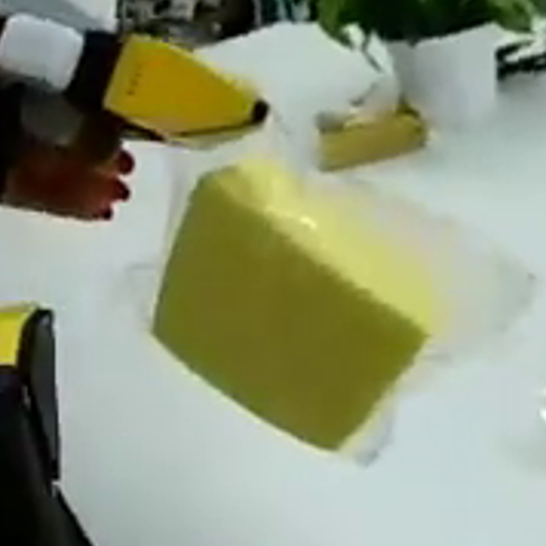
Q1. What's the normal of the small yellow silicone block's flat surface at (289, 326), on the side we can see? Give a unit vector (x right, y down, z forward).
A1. [-0.44, 0.35, -0.82]

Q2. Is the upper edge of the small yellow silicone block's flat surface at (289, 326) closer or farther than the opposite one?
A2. closer

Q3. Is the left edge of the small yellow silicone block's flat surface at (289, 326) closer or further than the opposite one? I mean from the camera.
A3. further

